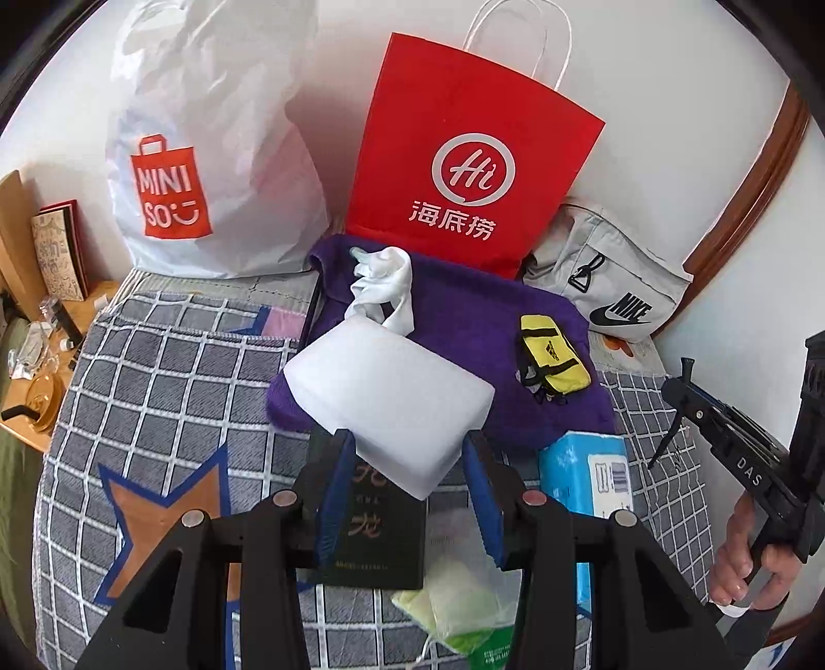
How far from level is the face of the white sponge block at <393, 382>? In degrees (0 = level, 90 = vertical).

13°

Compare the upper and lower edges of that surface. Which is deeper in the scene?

Upper

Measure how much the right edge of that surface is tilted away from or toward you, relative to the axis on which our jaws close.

5° away

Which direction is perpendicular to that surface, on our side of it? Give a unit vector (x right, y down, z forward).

(0.11, -0.71, -0.70)

